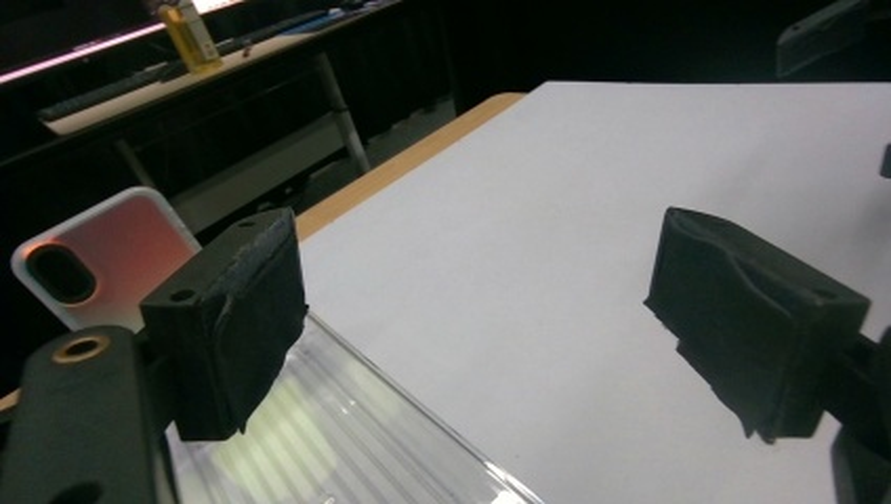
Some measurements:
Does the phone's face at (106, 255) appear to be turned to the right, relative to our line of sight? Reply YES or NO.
YES
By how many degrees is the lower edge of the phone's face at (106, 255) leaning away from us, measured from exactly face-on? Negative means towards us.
2
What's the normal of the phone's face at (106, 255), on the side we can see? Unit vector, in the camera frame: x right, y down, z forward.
x=0.71, y=0.02, z=-0.70
